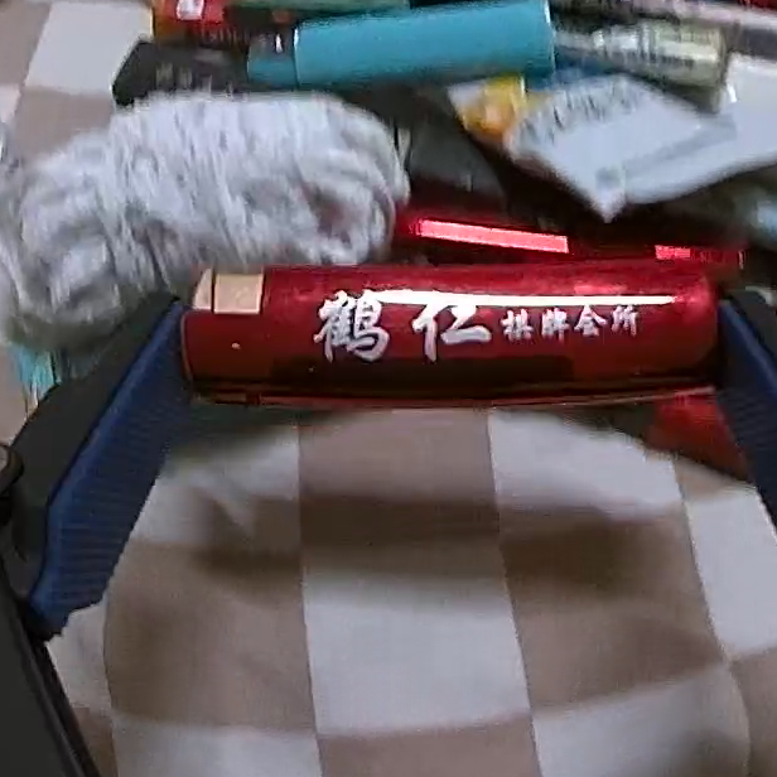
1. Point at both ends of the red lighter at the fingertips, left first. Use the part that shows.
(183, 327) and (718, 330)
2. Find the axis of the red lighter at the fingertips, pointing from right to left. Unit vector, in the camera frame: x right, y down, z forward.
[-1.00, -0.02, 0.08]
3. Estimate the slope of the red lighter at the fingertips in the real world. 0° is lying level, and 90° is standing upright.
8 deg
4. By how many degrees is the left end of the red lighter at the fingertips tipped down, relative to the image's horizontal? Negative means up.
0
